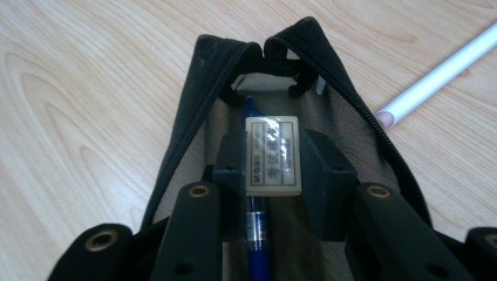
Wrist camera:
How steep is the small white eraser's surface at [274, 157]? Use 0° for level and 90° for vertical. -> 3°
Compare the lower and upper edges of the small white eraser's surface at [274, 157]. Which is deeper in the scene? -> Upper
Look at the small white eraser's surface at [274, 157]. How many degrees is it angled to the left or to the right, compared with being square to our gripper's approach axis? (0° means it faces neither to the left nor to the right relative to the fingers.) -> Left by 2°
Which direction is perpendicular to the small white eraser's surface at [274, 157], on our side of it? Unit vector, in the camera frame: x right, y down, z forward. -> x=-0.02, y=-0.31, z=-0.95
